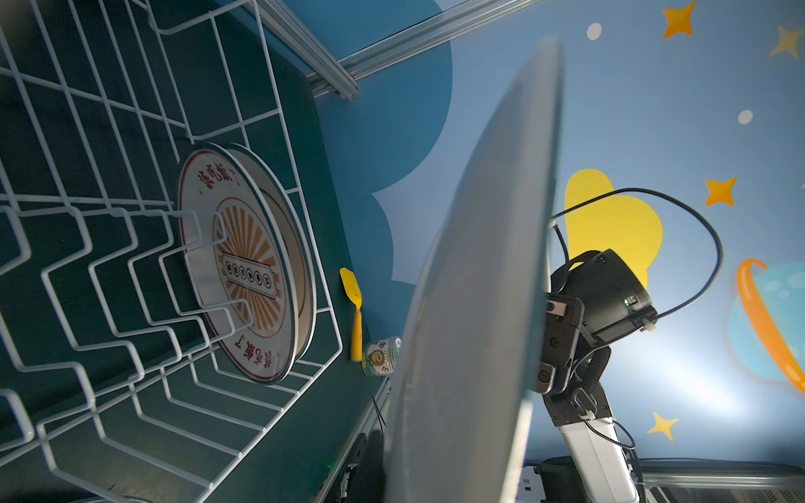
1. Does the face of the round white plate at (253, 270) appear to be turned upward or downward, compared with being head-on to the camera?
down
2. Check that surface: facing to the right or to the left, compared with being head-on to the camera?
left
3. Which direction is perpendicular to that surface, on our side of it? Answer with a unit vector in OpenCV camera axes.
(-0.56, 0.20, -0.81)
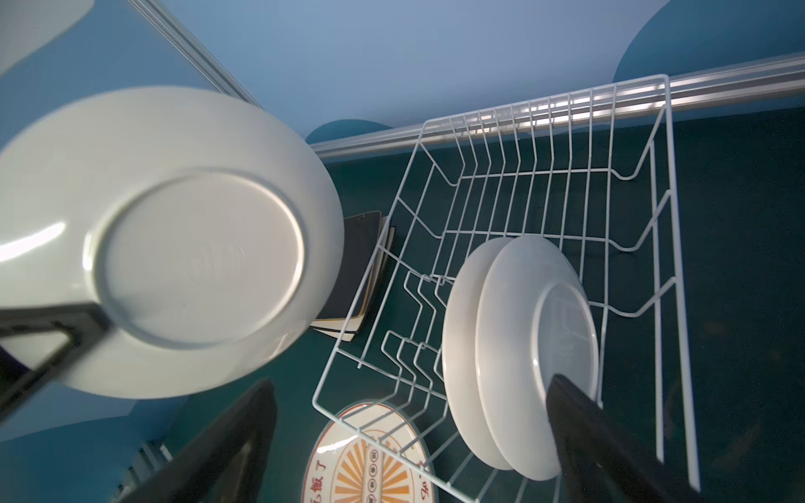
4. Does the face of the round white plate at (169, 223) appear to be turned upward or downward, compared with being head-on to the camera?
down
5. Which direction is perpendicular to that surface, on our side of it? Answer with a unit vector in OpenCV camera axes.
(0.52, 0.24, -0.82)
